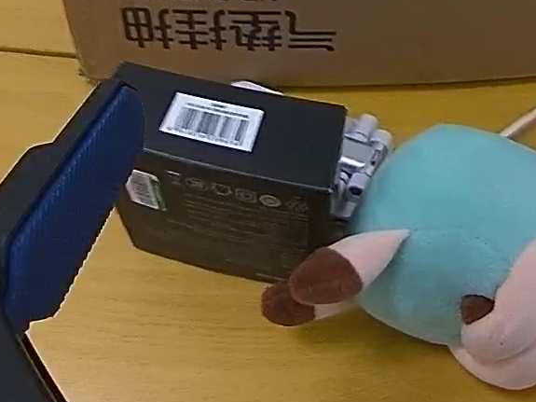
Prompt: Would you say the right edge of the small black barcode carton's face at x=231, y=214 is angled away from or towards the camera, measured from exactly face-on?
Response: Towards the camera

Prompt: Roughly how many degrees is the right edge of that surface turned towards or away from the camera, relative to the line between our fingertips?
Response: 7° towards the camera

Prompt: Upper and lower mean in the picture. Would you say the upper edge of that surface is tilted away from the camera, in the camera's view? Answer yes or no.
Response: No

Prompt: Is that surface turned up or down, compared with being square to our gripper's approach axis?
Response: Down

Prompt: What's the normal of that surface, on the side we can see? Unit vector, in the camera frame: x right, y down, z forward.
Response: (-0.24, 0.84, -0.48)

